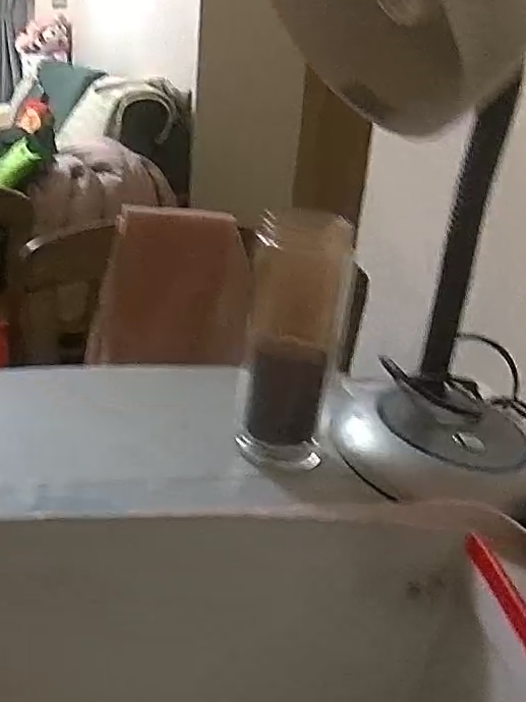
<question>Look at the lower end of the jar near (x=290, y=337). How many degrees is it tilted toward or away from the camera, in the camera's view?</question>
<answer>20° away</answer>
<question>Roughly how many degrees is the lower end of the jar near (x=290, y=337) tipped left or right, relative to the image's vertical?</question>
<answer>8° left</answer>
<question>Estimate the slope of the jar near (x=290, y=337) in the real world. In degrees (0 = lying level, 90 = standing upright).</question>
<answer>88°</answer>
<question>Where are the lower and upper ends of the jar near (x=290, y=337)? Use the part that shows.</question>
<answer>(x=270, y=466) and (x=307, y=209)</answer>
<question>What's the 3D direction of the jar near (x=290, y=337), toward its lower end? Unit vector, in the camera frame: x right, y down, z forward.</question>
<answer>x=-0.14, y=0.93, z=0.35</answer>
